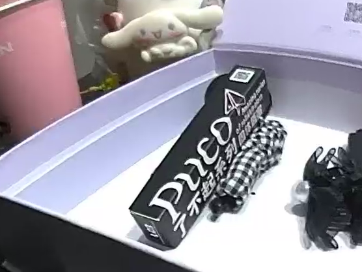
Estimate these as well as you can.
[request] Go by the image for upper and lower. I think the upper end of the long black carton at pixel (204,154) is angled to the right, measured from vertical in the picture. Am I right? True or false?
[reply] True.
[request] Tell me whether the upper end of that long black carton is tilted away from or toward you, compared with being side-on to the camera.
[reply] Away.
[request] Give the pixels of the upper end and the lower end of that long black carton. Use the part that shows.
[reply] (264,70) and (145,240)
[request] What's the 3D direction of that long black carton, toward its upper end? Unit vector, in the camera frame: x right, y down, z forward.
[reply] x=0.49, y=-0.67, z=0.56
